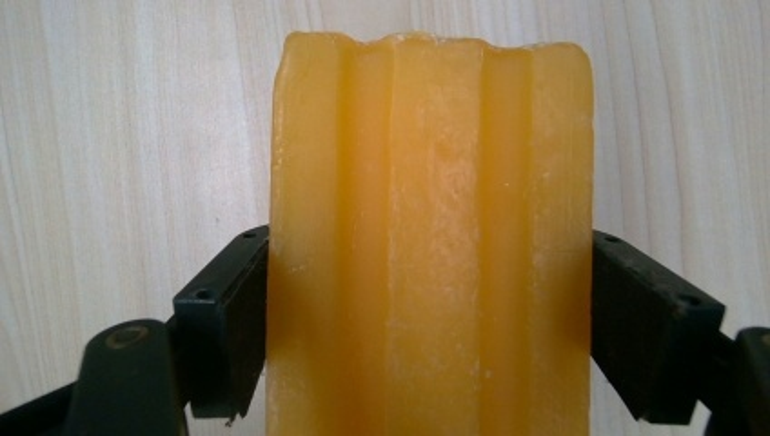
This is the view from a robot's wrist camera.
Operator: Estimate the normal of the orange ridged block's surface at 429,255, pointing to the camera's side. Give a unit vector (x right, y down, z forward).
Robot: x=-0.02, y=-0.06, z=-1.00
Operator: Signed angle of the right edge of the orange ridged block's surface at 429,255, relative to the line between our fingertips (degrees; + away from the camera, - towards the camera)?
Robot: -2
